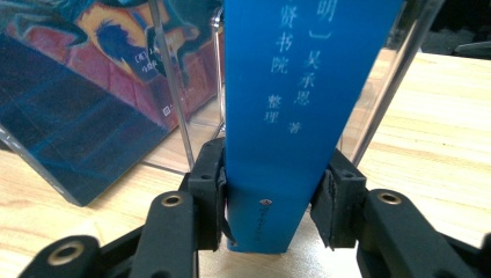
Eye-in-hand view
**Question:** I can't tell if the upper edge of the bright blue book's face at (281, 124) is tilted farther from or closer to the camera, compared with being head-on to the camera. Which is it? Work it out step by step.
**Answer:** Normal (right, down, forward): [-0.04, 0.67, -0.74]
Result: closer to the camera

